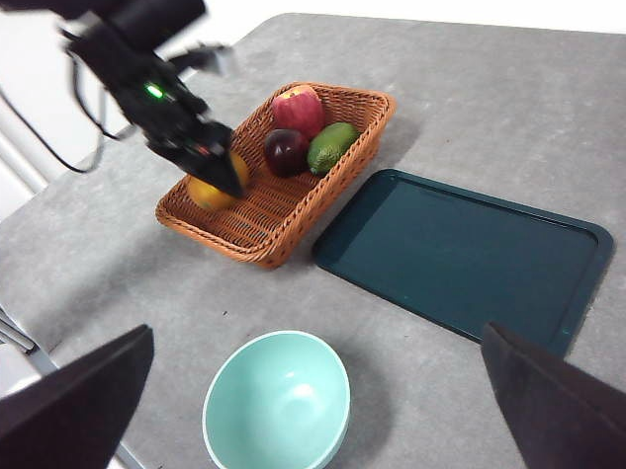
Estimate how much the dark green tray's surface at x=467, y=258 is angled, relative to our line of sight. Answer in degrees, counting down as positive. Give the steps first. Normal (right, down, forward): [-0.27, -0.64, -0.72]
Result: -37
